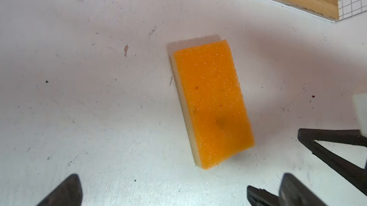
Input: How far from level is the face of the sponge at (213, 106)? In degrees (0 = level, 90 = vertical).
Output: 1 degree.
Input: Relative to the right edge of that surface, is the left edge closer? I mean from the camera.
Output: Yes.
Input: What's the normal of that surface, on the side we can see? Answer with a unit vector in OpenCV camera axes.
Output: (0.41, -0.01, -0.91)
